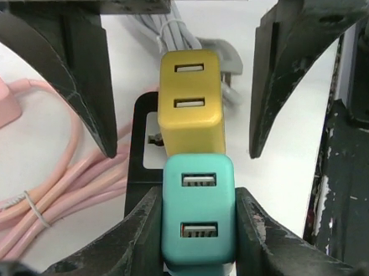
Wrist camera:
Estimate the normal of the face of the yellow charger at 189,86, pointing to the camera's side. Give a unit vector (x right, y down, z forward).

x=-0.11, y=-0.44, z=-0.89

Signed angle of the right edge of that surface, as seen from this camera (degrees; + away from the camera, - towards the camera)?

-7

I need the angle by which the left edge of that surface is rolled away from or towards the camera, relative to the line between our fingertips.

away by 3 degrees

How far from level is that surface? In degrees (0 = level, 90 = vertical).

10 degrees

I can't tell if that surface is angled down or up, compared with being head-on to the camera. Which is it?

up

